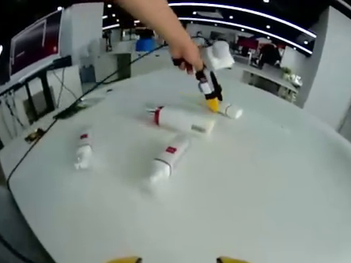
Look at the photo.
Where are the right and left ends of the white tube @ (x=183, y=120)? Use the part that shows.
(x=213, y=128) and (x=154, y=114)
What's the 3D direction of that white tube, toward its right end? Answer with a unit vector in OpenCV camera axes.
[0.92, 0.25, -0.31]
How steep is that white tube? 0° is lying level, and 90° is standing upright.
1°
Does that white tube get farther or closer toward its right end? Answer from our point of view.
closer
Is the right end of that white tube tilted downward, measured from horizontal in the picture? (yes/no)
yes
